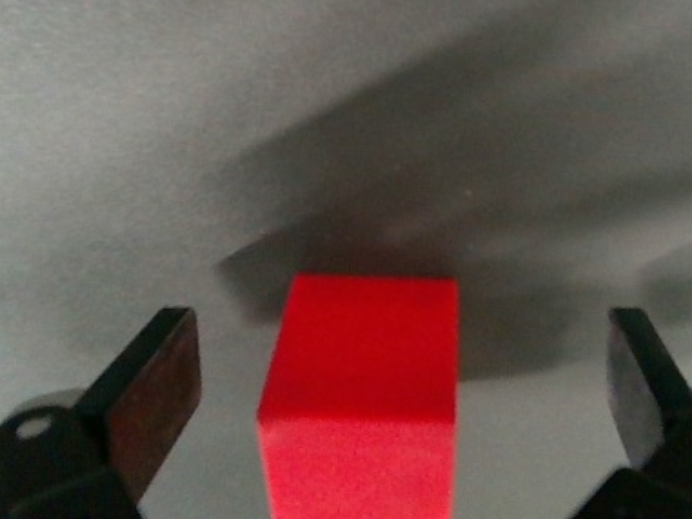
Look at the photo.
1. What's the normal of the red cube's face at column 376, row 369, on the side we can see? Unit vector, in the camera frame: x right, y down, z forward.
(-0.04, -0.73, -0.68)
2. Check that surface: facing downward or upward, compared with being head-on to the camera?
up
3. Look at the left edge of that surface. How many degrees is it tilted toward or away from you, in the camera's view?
away by 2 deg
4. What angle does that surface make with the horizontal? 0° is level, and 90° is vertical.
89 deg
